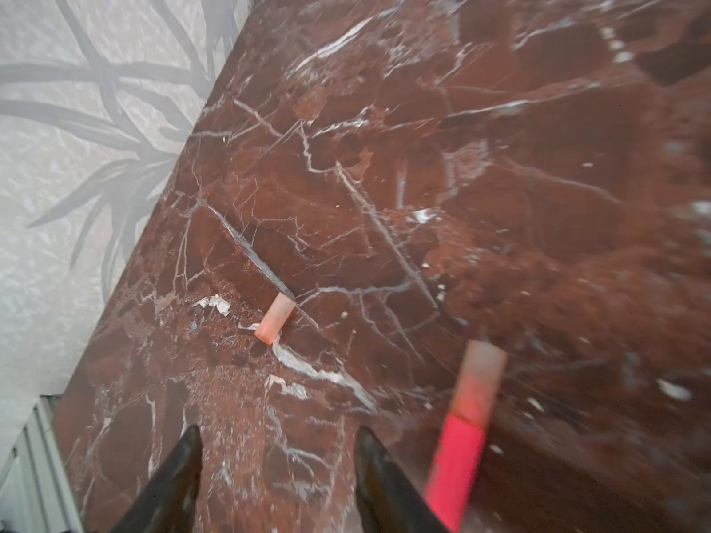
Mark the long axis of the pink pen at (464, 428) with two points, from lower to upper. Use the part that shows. (438, 522) and (488, 343)
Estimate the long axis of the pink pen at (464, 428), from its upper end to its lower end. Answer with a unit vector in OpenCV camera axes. [-0.34, 0.90, -0.27]
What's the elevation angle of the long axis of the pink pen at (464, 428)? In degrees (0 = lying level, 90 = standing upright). 1 deg
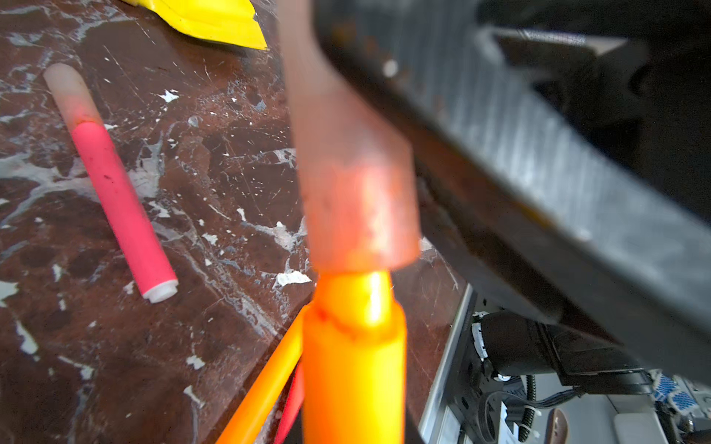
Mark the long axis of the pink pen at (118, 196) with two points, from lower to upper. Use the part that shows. (165, 299) and (57, 63)
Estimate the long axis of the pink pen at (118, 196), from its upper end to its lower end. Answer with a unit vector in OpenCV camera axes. [0.51, 0.86, -0.10]
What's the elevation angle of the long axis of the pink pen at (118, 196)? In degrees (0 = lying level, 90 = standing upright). 0 deg
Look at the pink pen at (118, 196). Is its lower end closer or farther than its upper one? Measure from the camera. closer
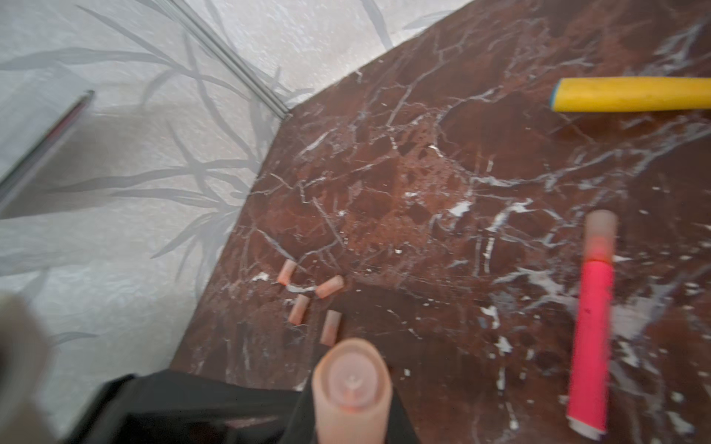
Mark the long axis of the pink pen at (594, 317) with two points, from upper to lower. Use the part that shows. (602, 210) and (584, 436)
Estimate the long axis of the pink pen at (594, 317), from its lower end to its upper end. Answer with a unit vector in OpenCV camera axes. [0.35, -0.89, 0.30]
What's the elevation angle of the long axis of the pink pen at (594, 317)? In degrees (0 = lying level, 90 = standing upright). 0 deg
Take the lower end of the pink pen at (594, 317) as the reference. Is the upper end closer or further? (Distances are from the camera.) further
